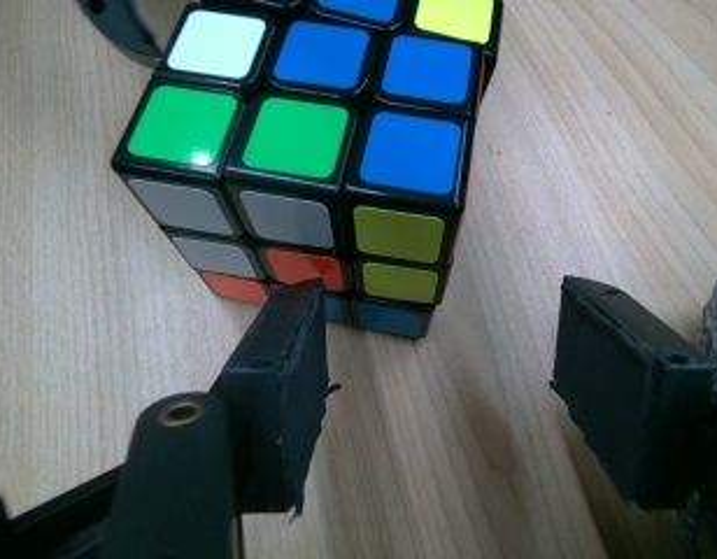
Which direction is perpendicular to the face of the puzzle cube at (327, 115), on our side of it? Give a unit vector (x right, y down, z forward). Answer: (-0.02, -0.39, -0.92)
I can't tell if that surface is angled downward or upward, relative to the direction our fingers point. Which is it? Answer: Up
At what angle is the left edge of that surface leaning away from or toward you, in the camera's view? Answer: Away by 5 degrees
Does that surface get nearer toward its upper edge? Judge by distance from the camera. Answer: No
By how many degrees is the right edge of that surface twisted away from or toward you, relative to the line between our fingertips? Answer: Away by 2 degrees
